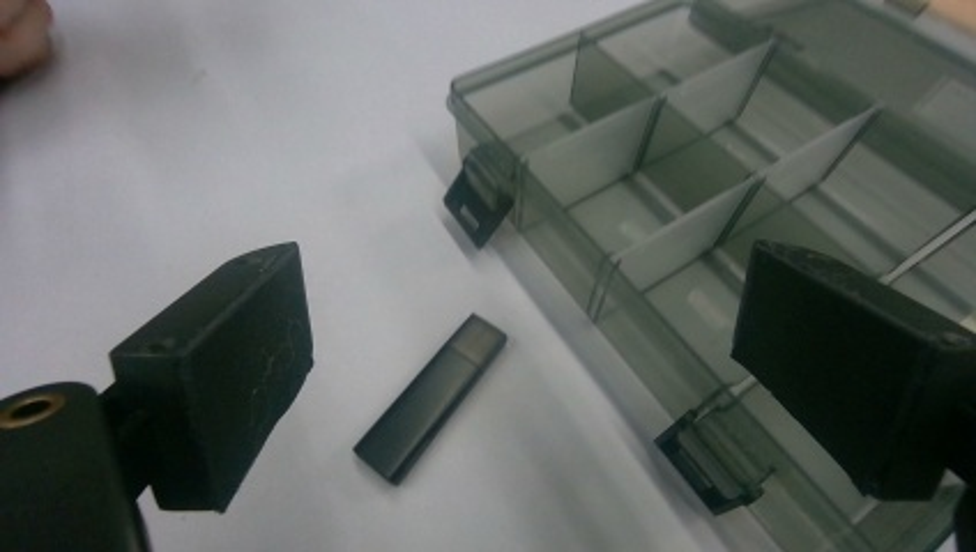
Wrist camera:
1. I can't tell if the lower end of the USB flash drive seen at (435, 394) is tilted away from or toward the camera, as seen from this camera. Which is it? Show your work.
Ends: lower (374, 471); upper (490, 322)
Axis, upper to lower (right, down, forward): (-0.57, 0.69, -0.44)
Result: Toward
